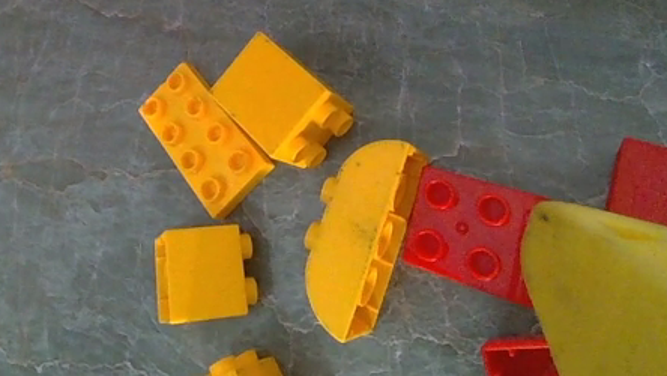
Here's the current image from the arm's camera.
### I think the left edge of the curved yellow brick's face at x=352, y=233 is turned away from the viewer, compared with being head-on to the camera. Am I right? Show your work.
Normal (right, down, forward): x=-0.30, y=-0.07, z=-0.95
Result: yes

